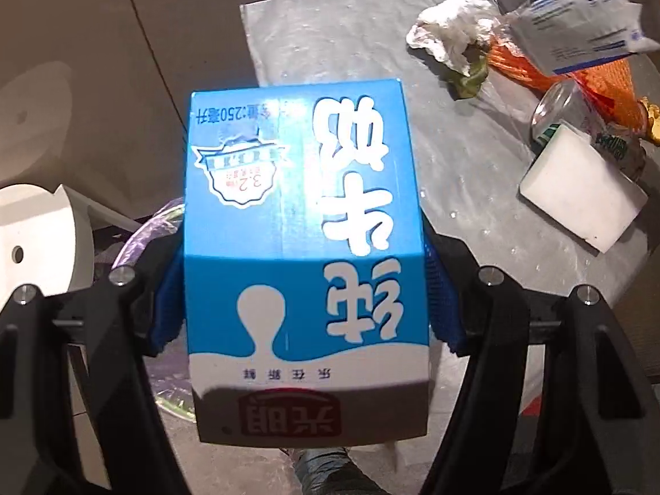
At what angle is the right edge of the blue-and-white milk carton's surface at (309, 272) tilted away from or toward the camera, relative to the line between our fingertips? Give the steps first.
Normal (right, down, forward): [0.03, -0.06, -1.00]
Line between the fingertips: [1.00, -0.01, 0.08]
Result: 3° toward the camera
